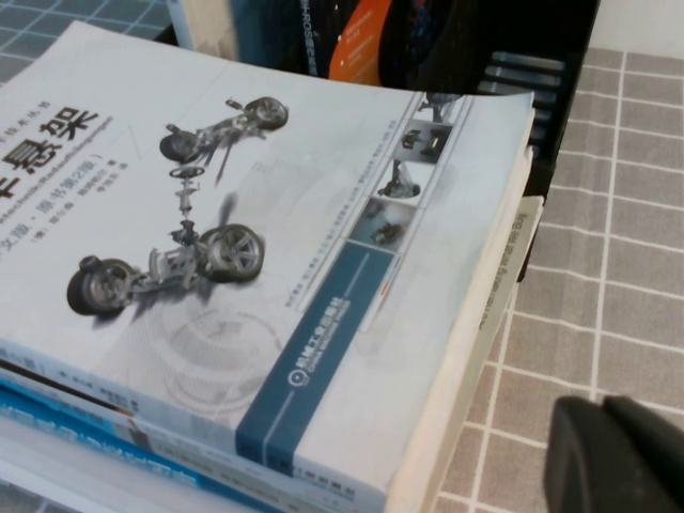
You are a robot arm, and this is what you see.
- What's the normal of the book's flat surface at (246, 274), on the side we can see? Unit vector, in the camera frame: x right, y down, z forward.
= [-0.02, -0.65, -0.76]
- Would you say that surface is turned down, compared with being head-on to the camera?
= No
